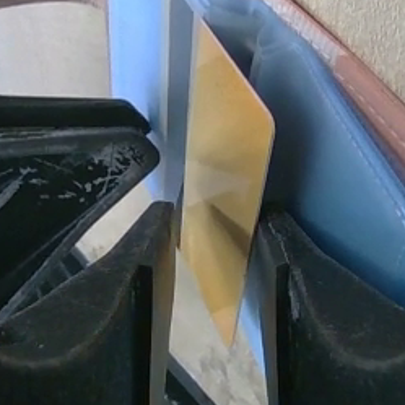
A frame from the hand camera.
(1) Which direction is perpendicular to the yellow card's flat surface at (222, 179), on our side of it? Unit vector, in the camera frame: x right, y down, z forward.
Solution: (-0.90, 0.28, -0.35)
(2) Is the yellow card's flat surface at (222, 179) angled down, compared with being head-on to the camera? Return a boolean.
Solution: true
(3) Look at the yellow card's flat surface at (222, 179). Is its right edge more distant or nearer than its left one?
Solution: nearer
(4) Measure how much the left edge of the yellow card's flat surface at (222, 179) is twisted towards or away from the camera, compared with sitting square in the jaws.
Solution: away by 62 degrees
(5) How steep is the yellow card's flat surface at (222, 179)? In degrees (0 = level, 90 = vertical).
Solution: 3 degrees
